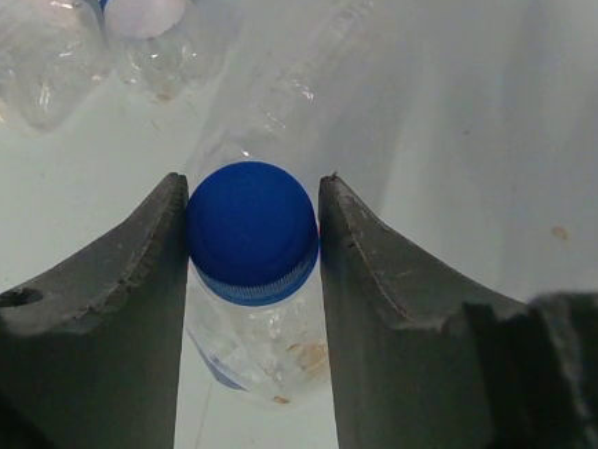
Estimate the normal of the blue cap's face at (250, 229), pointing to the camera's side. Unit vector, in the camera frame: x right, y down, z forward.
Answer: [0.11, -0.26, -0.96]
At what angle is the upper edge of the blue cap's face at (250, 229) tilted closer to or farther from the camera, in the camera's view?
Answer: farther by 15°
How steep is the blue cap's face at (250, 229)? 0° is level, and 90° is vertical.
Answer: 5°
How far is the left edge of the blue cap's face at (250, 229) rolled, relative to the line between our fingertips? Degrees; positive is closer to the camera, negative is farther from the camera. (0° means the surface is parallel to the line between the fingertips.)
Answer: 3
